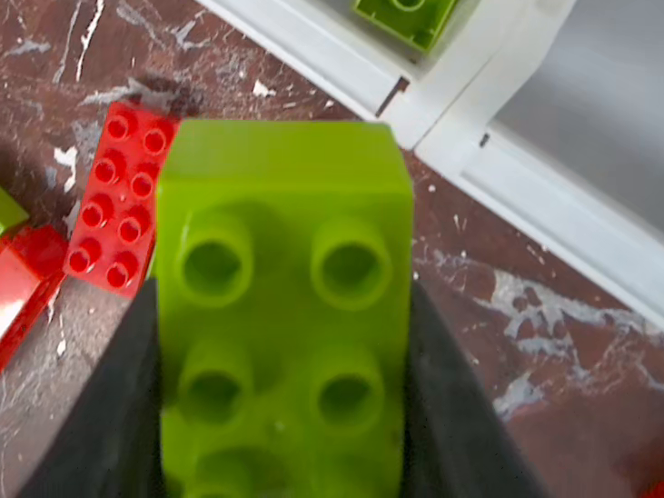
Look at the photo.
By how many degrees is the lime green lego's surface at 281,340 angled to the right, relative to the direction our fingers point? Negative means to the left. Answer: -1
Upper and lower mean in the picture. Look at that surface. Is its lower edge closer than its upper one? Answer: no
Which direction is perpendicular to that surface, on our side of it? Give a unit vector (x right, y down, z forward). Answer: (0.08, 0.49, -0.87)
